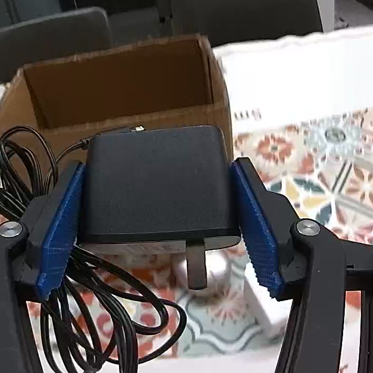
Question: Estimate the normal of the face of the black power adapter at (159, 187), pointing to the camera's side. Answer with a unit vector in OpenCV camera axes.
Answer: [-0.02, -0.34, -0.94]

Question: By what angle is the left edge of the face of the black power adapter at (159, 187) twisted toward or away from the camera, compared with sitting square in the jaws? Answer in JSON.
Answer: {"direction": "away", "degrees": 6}

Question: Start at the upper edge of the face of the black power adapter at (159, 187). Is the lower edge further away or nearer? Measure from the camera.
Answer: Nearer.

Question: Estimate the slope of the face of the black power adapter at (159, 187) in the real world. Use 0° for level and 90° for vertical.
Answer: 23°.

